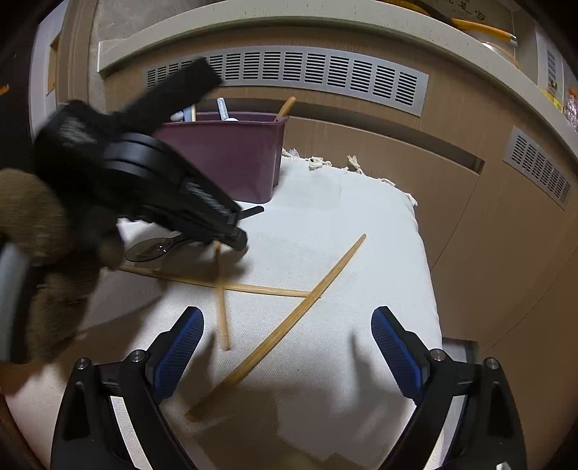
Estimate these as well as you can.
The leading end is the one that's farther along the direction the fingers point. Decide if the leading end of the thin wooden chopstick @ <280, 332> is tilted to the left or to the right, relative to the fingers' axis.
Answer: To the right
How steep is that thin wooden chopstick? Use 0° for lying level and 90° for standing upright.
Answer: 0°
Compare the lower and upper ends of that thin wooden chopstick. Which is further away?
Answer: The upper end
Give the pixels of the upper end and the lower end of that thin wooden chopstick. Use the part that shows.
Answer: <365, 234> and <187, 419>
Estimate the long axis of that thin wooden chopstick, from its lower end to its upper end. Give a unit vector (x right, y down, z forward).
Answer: x=0.62, y=-0.47, z=0.63
